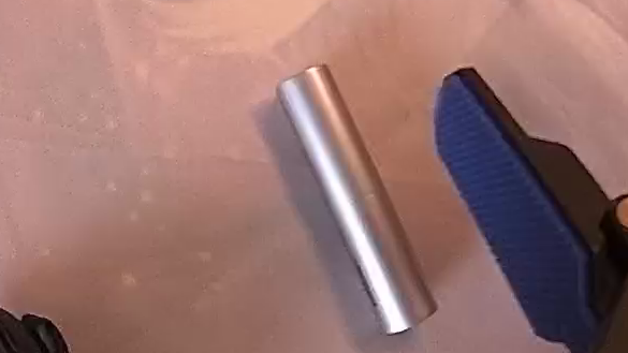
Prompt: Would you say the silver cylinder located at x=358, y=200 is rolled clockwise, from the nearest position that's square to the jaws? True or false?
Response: false

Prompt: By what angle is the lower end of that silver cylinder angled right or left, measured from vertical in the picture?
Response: 24° right

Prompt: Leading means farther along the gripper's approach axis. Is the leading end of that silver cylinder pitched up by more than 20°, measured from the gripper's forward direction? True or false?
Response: true

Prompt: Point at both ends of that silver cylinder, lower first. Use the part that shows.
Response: x=413, y=327 and x=301, y=71

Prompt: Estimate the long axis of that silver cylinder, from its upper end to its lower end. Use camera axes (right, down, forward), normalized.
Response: x=0.40, y=0.92, z=-0.02

